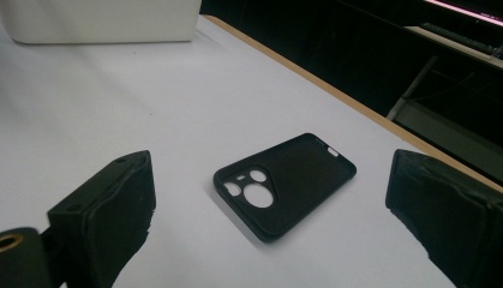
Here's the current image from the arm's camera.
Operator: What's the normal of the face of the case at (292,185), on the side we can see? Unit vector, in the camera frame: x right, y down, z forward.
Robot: x=0.27, y=-0.76, z=-0.59
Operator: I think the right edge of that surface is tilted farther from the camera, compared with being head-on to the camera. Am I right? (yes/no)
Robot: yes
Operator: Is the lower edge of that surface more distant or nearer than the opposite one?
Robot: nearer
